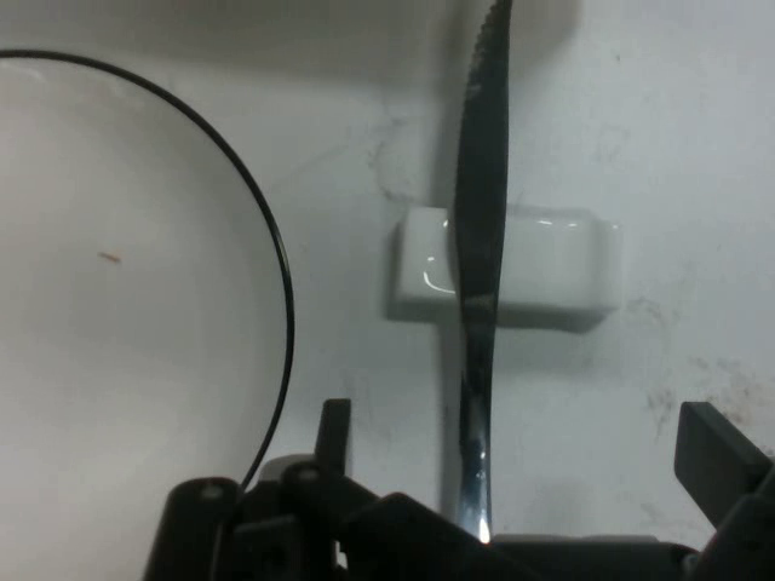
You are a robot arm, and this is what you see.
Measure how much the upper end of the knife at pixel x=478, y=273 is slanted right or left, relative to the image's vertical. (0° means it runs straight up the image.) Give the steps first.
Ends: upper x=486, y=0; lower x=472, y=540
Result: 1 deg right
